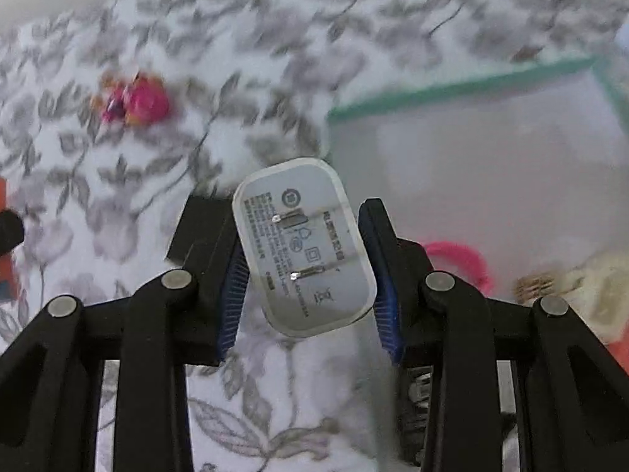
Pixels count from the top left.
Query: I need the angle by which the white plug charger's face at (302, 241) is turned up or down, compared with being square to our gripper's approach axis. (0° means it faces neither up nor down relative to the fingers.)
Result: up by 44 deg
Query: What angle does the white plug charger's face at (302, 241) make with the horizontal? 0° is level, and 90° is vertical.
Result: 9 deg
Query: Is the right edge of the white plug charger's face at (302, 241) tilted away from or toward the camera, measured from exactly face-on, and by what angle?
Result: toward by 5 deg
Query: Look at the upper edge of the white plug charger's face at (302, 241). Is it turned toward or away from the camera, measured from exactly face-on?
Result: away
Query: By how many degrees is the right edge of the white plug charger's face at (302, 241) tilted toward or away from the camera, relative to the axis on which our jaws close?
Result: toward by 5 deg
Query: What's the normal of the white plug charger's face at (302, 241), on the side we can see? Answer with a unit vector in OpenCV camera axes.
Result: (-0.06, -0.17, -0.98)
